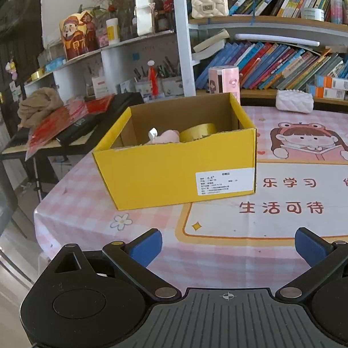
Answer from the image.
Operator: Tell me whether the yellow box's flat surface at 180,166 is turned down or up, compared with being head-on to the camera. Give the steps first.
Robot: Normal (right, down, forward): [-0.05, 0.58, -0.82]
Result: down
